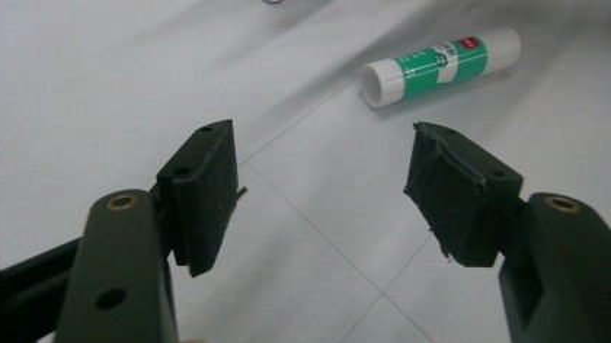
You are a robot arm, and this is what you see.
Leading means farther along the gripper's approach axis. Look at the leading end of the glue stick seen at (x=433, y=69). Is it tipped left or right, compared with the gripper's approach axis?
right

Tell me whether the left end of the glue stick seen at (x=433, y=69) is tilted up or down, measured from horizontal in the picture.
down

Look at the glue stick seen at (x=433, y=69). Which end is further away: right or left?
the right end

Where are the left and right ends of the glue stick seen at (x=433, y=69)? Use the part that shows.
(x=362, y=92) and (x=520, y=41)

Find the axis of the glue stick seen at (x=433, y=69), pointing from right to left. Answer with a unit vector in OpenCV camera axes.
[-0.92, 0.34, -0.19]

